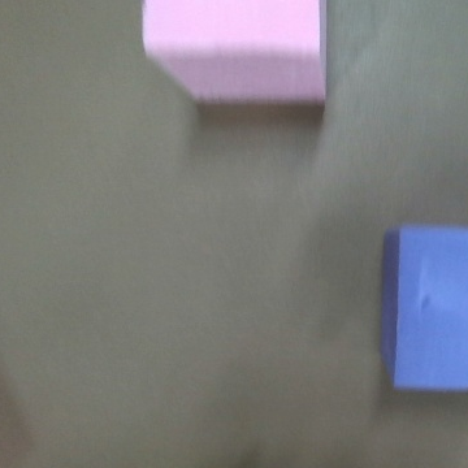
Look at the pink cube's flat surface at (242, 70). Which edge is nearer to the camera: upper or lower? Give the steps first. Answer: Normal (right, down, forward): [0.01, 1.00, -0.05]
Result: Upper
